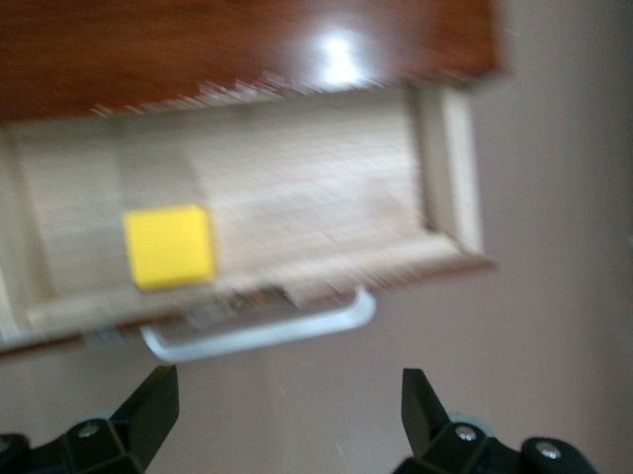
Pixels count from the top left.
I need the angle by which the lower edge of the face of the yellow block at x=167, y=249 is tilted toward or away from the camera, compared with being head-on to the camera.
Away from the camera by 3 degrees

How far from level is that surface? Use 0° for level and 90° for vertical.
4 degrees

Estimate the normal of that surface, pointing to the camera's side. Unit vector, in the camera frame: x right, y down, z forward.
x=0.16, y=0.02, z=-0.99

